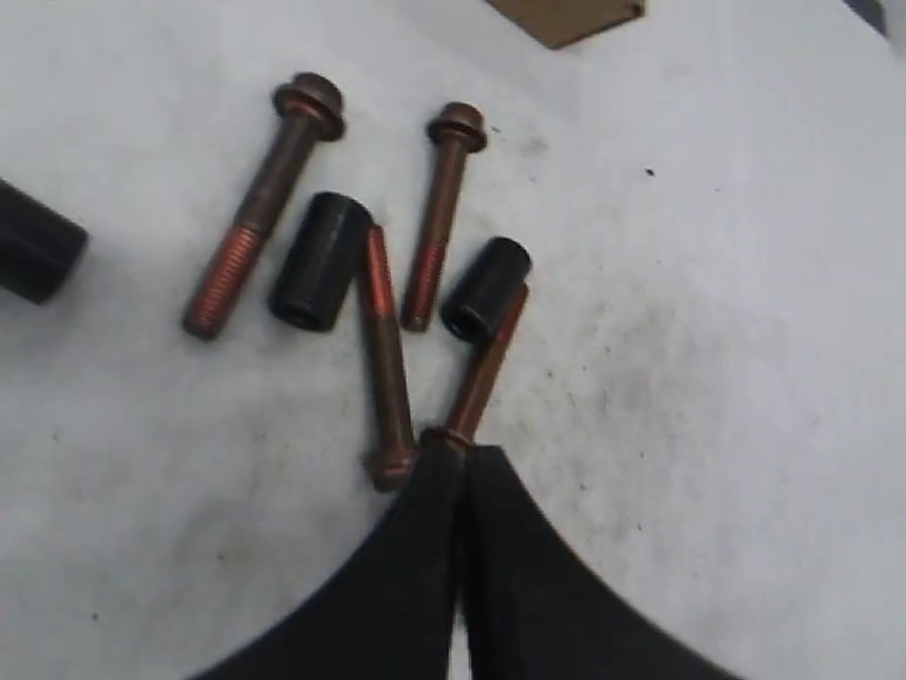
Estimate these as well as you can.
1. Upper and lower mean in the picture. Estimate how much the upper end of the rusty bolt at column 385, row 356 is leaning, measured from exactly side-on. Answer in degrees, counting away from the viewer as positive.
2
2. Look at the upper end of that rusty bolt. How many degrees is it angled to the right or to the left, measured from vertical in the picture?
7° to the left
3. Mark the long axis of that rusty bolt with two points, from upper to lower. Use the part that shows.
column 369, row 226 and column 401, row 490
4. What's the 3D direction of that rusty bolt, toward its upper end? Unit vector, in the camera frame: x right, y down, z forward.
[-0.13, -0.99, 0.04]
